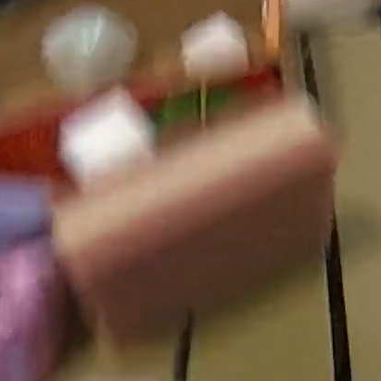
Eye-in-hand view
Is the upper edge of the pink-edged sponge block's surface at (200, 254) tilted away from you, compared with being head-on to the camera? no
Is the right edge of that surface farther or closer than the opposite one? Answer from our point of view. farther
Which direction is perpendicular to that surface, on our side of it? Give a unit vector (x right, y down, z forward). (0.41, 0.69, -0.59)
